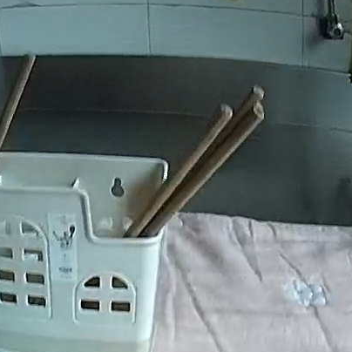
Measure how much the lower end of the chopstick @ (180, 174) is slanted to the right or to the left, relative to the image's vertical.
39° to the left
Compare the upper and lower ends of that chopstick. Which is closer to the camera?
the upper end
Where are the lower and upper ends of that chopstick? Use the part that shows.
(127, 238) and (231, 109)
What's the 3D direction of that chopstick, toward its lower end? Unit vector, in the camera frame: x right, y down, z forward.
x=-0.51, y=0.61, z=0.61
